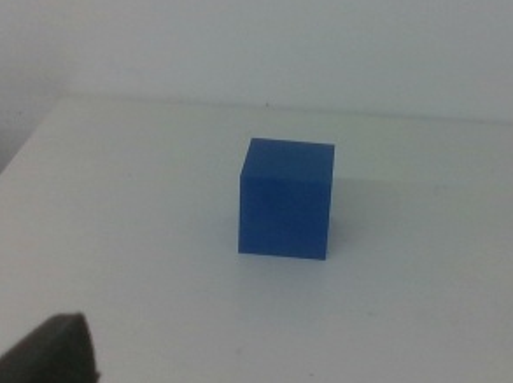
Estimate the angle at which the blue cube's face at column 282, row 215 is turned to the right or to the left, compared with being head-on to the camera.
8 deg left

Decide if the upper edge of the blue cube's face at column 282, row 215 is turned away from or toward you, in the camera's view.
toward

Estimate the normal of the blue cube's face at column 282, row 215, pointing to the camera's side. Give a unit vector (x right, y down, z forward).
[-0.14, 0.55, -0.83]

